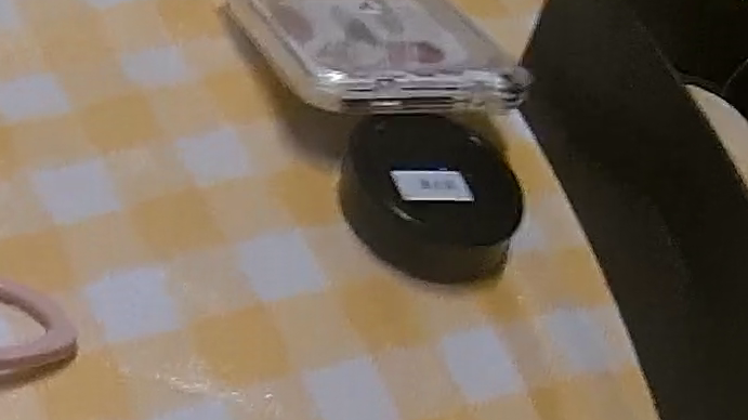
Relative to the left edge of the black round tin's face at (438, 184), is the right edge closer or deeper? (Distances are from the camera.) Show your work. Normal (right, down, forward): (0.29, -0.59, -0.75)
Result: deeper
